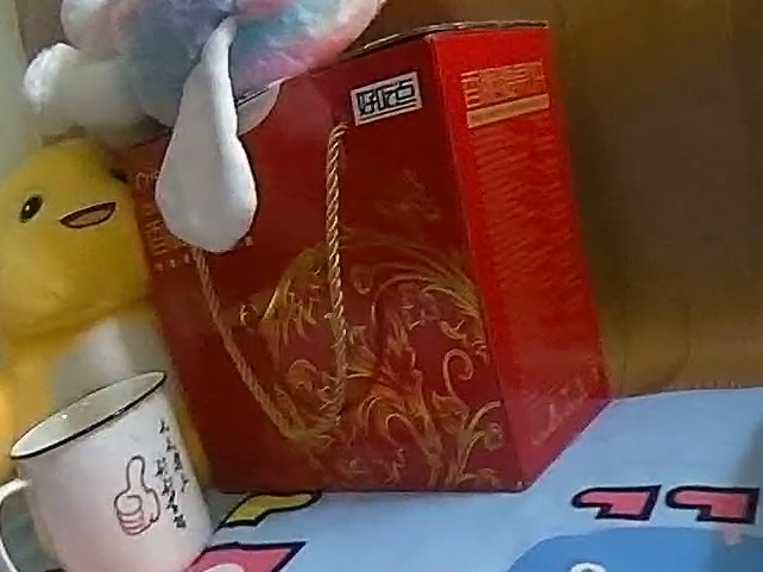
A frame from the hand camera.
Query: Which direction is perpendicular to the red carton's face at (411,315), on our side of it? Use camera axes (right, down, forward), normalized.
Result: (-0.56, 0.30, -0.77)
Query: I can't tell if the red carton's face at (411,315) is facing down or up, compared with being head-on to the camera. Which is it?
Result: down
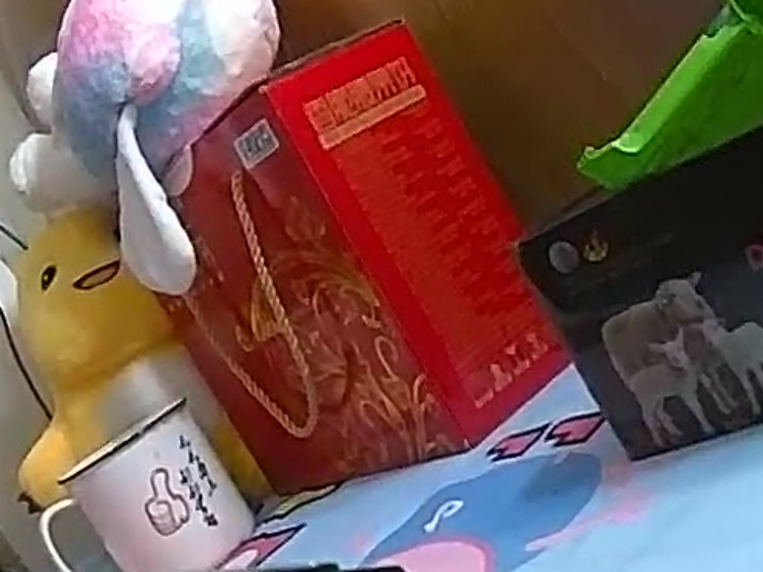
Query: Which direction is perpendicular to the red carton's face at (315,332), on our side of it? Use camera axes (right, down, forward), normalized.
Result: (-0.64, 0.41, -0.65)
